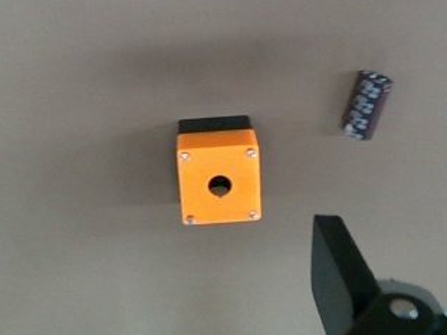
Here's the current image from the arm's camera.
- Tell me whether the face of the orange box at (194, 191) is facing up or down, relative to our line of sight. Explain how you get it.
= Normal (right, down, forward): x=0.06, y=0.50, z=-0.87
Result: Down
